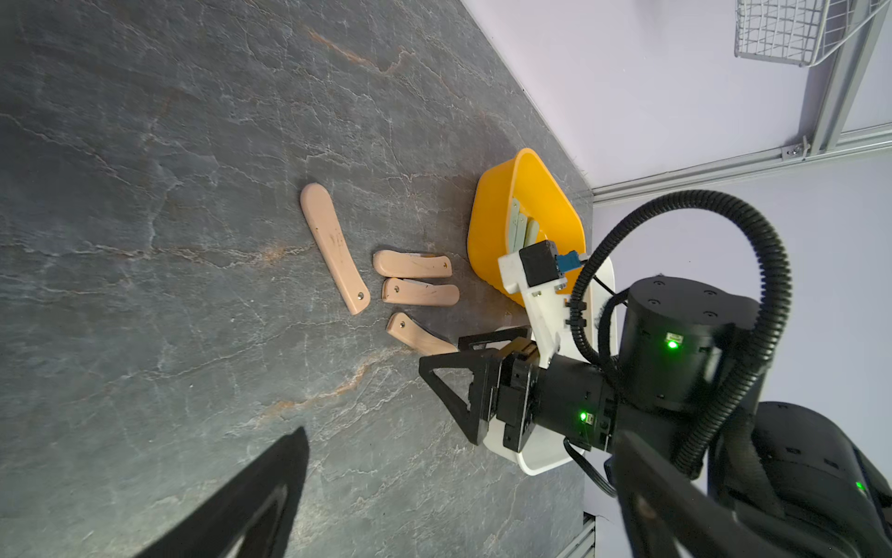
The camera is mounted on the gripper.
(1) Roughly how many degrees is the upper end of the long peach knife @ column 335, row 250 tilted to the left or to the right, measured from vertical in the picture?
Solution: To the left by 22°.
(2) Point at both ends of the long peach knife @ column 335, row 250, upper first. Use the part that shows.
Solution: column 309, row 184 and column 360, row 312
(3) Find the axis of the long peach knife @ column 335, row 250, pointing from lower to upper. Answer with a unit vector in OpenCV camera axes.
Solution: (-0.29, -0.90, -0.31)
